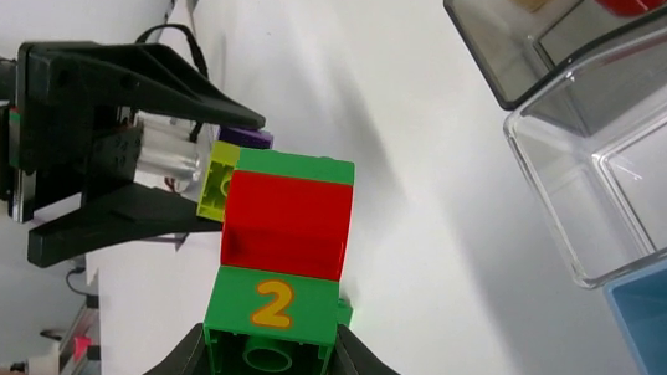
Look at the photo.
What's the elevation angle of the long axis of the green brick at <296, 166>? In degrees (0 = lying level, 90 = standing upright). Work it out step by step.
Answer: Ends: left <237, 158>; right <355, 173>
Axis, right to left (right, down, forward): x=-0.99, y=-0.14, z=-0.08
Up: x=-0.76, y=-0.20, z=-0.61
Result: 56 degrees.
